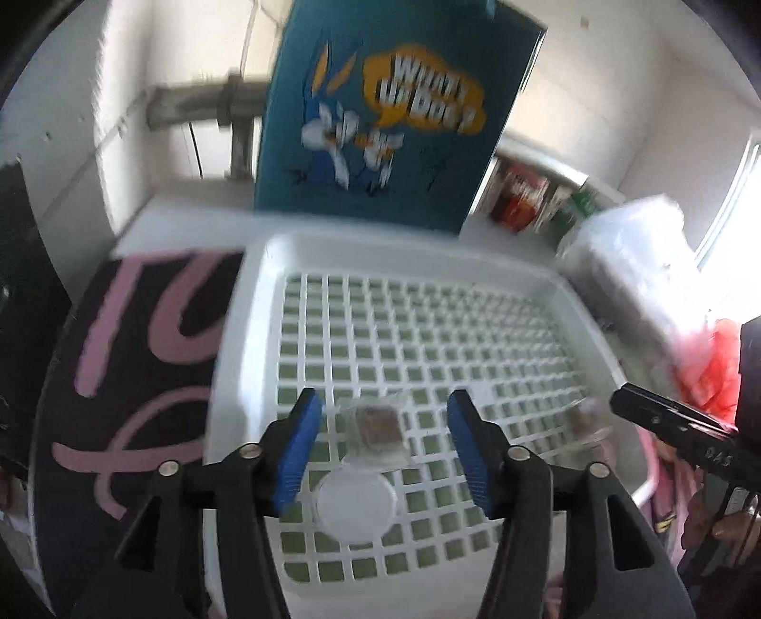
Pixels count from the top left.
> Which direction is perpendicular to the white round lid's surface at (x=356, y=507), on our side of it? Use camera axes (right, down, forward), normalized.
[0.26, -0.62, -0.74]
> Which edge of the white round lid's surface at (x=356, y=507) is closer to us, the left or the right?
the left edge
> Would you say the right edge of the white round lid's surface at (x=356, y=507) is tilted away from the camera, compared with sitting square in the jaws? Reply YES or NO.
YES
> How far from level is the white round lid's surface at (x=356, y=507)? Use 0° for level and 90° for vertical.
5 degrees
